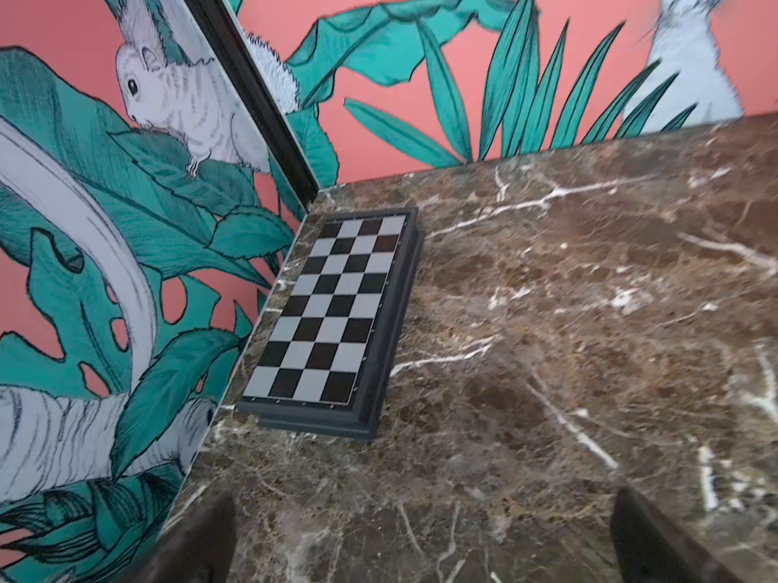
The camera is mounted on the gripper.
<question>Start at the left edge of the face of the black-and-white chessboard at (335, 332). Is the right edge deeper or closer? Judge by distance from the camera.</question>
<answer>Closer.</answer>
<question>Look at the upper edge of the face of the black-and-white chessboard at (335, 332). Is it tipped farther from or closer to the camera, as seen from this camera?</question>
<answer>Farther from the camera.</answer>
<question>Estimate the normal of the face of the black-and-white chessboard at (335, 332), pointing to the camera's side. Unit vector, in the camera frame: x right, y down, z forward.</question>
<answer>(-0.31, -0.64, -0.70)</answer>
